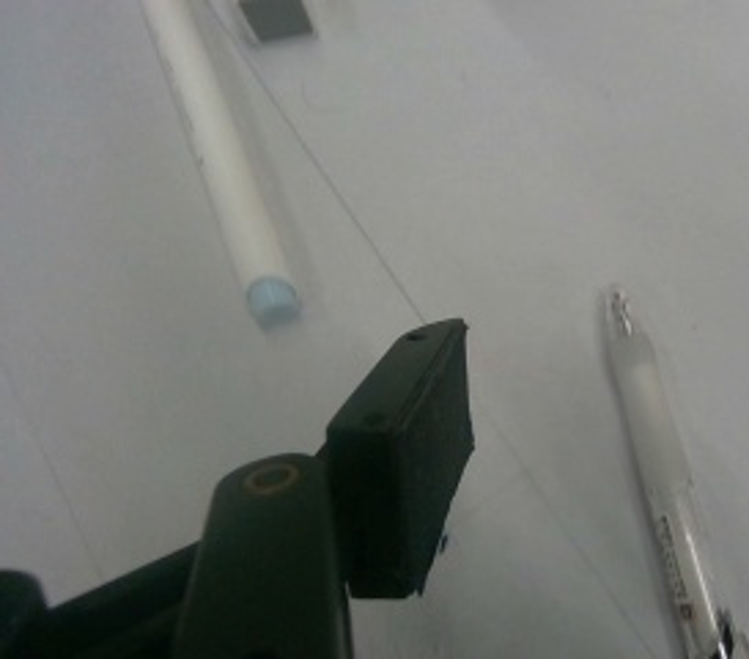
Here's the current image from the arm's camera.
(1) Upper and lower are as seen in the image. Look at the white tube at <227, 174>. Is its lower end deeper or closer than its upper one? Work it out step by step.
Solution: Ends: lower <278, 321>; upper <165, 0>
Axis, upper to lower (right, down, forward): (0.33, 0.85, -0.41)
Result: Closer.
